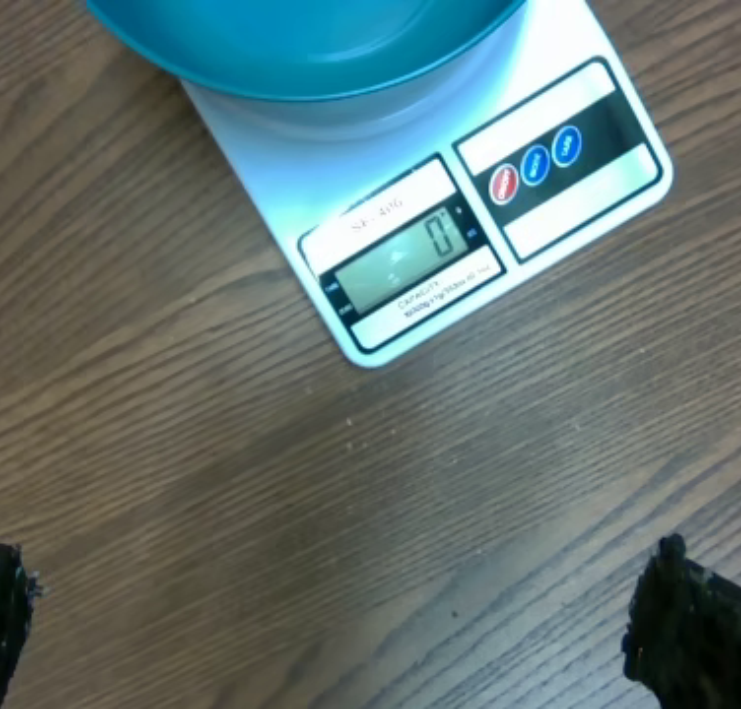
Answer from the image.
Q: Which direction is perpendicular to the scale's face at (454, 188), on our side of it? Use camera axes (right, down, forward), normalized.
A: (0.04, 0.13, -0.99)
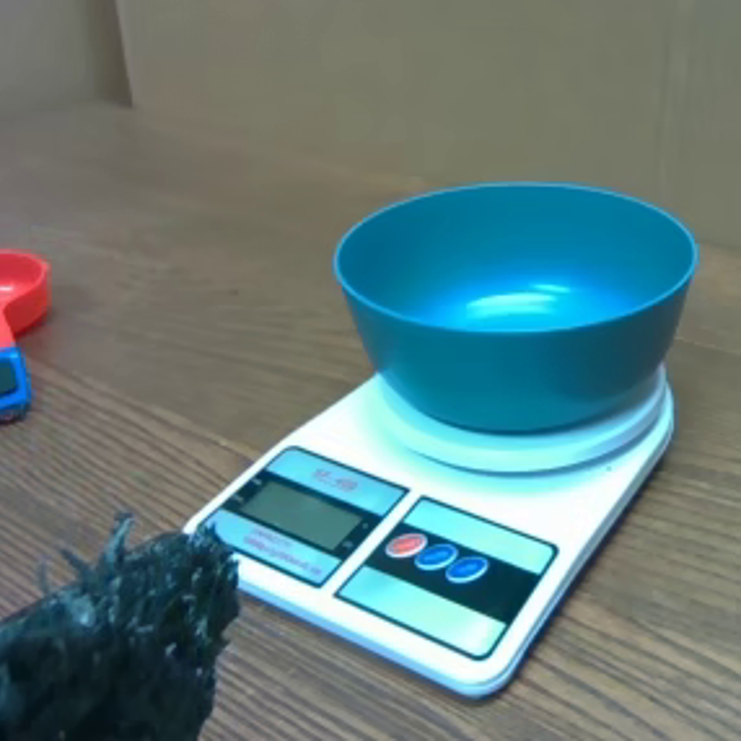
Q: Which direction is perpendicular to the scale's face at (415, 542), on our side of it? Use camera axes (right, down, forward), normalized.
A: (-0.17, -0.80, -0.58)
